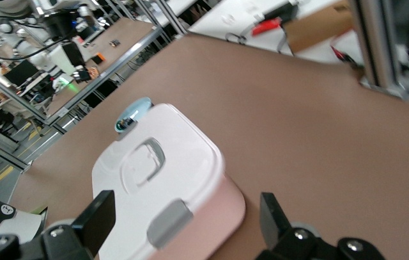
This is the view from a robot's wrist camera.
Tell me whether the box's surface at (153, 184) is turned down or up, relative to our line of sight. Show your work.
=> Normal (right, down, forward): x=-0.53, y=-0.62, z=-0.57
Result: up
